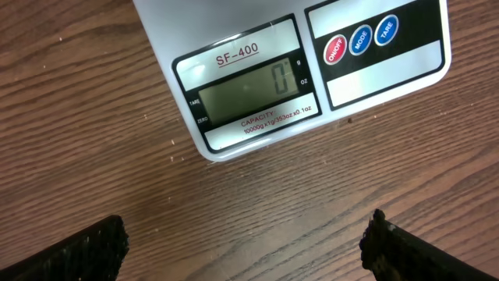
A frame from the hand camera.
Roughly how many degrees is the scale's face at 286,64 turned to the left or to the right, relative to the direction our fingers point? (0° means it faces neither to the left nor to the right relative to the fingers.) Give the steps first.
Normal (right, down, forward): [0.06, 0.29, -0.95]
Fingers: [0.01, -0.44, 0.90]
Result: Right by 4°
